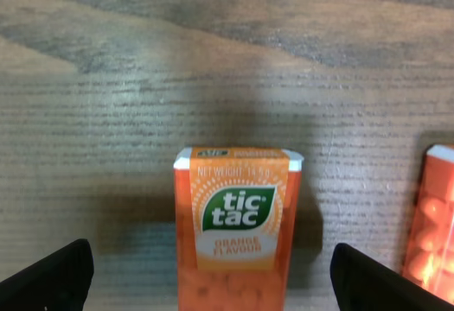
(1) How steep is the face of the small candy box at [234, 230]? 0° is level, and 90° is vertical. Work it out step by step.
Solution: Normal (right, down, forward): (0.06, 0.26, -0.96)
Up: (0.05, 0.24, -0.97)
Result: 1 degree
